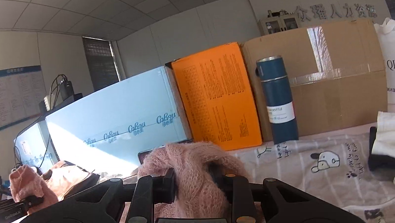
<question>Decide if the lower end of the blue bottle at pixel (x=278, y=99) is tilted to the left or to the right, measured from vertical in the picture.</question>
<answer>Right</answer>
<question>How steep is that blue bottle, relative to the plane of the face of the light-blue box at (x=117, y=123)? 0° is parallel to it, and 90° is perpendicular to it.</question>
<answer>2 degrees</answer>
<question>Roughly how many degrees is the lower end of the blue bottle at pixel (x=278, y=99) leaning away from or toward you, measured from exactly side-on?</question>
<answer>12 degrees away</answer>
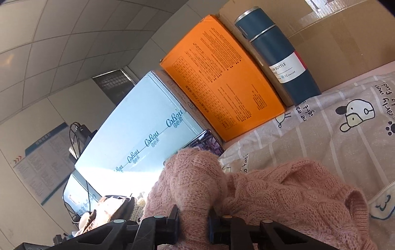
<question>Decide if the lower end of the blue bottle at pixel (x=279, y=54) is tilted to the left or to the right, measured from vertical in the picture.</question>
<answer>Right</answer>
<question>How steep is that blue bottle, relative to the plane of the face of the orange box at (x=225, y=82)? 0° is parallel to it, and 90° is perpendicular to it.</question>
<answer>1 degree</answer>
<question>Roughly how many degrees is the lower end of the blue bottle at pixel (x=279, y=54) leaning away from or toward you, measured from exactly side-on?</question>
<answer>5 degrees away</answer>
